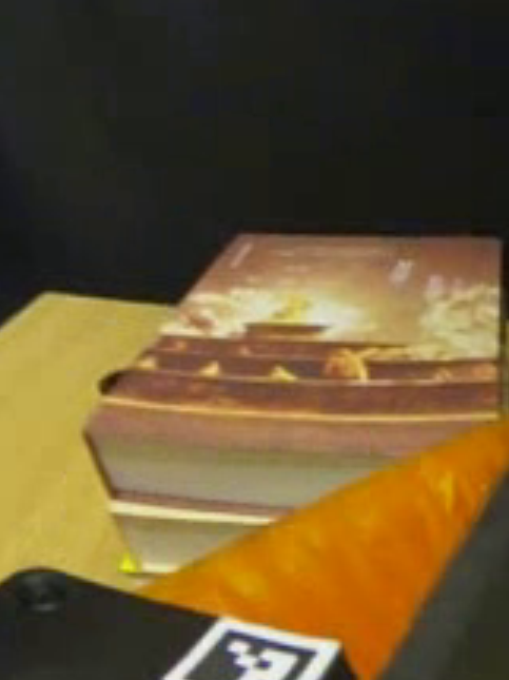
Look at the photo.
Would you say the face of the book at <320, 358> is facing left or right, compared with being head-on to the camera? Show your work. Normal (right, down, forward): x=-0.14, y=-0.87, z=-0.47
Result: Left
